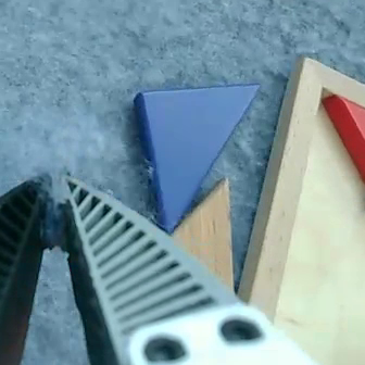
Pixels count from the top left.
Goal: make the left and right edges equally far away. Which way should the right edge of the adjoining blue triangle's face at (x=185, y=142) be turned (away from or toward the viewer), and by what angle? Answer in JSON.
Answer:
{"turn": "toward", "degrees": 26}
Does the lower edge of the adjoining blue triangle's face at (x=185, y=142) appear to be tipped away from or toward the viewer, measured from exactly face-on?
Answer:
Toward
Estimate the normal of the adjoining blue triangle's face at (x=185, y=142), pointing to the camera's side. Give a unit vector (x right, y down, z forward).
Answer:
(0.42, -0.15, -0.89)
